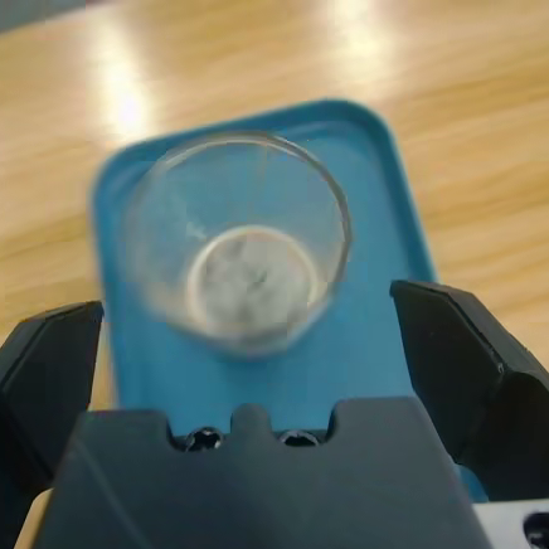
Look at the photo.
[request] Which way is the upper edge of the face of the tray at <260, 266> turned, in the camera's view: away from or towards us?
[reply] away
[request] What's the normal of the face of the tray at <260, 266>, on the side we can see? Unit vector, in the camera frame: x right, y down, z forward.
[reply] [-0.06, -0.29, -0.96]
